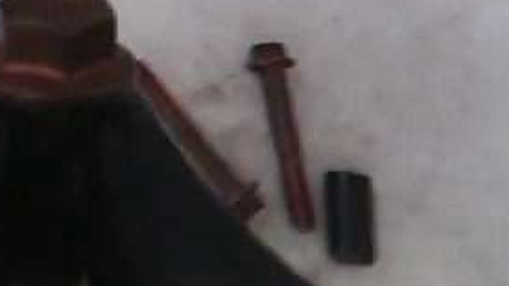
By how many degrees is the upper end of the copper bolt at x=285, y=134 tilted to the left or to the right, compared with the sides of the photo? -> Left by 12 deg.
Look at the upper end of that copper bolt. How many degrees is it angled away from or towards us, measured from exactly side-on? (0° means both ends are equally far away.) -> Away by 5 deg.
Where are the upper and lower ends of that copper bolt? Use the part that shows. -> x=266, y=43 and x=305, y=231
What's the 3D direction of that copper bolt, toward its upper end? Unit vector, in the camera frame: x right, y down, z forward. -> [-0.15, -0.98, 0.09]
